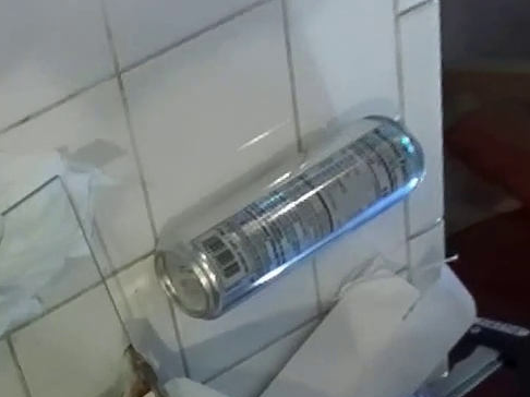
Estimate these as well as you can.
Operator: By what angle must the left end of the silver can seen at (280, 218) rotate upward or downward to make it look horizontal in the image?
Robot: Turn it upward by 31°.
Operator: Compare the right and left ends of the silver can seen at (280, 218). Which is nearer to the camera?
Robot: The left end.
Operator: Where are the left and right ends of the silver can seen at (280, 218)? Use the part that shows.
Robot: (164, 289) and (414, 136)
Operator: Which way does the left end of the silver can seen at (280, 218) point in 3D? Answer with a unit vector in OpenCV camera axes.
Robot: (-0.73, 0.45, -0.52)
